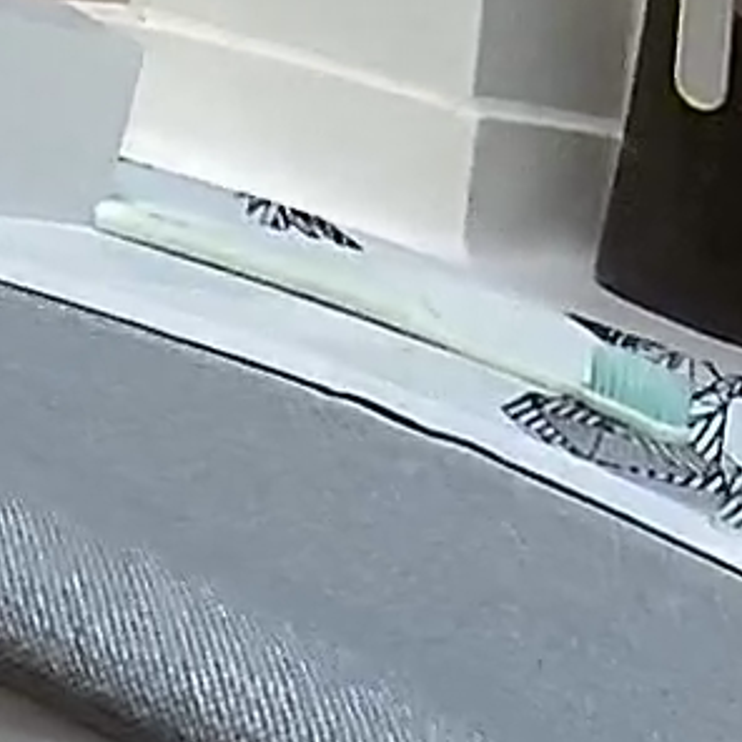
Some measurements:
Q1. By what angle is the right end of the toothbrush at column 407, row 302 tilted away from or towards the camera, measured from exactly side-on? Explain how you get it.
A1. Ends: right column 710, row 417; left column 96, row 212
Axis, left to right (right, down, forward): (0.85, 0.25, -0.47)
Result: Towards by 28 degrees

